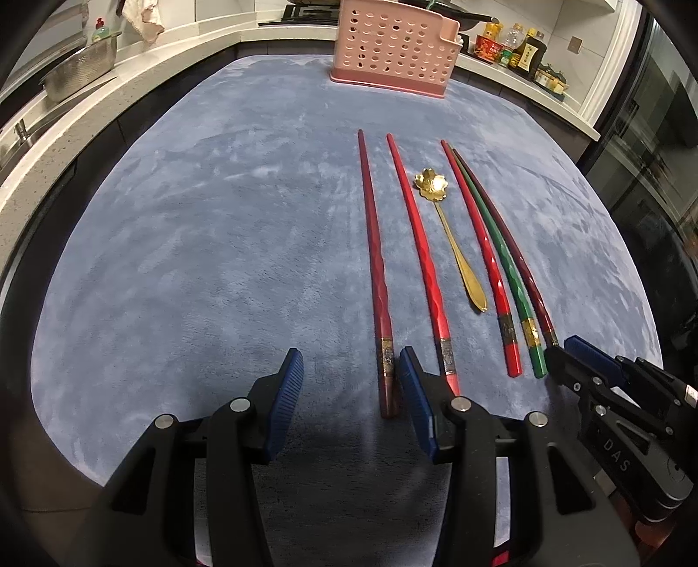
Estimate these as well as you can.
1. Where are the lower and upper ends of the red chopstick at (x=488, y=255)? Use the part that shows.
(x=515, y=377) and (x=442, y=140)
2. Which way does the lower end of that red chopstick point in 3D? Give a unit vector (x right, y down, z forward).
[-0.01, 0.87, -0.50]
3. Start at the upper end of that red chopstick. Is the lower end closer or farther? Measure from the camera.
closer
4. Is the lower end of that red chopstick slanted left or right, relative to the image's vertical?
right
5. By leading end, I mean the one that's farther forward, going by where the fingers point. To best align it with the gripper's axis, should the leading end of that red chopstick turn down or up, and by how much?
turn it 45 degrees down
